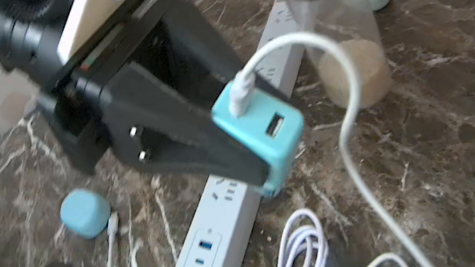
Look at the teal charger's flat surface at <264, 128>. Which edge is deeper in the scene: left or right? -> The right edge
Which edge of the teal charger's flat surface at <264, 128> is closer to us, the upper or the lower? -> The lower edge
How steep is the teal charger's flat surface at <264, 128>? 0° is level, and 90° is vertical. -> 34°
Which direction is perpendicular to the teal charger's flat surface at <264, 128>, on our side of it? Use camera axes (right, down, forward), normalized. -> x=0.15, y=-0.40, z=-0.90
